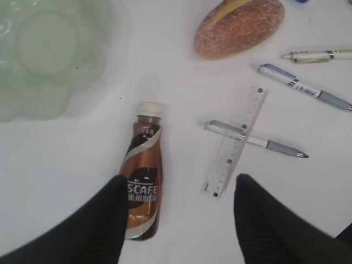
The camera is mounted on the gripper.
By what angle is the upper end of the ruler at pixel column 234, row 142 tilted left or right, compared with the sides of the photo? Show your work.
Ends: upper column 259, row 87; lower column 210, row 197
Result: Right by 24 deg
